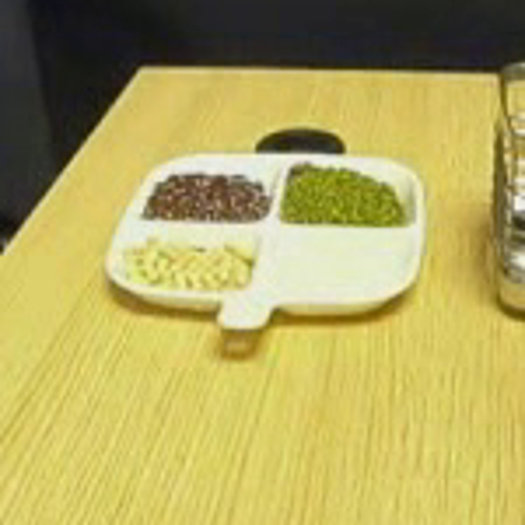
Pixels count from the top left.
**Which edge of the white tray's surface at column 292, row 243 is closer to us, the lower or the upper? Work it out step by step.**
Normal (right, down, forward): [-0.02, -0.82, -0.57]
Result: Lower.

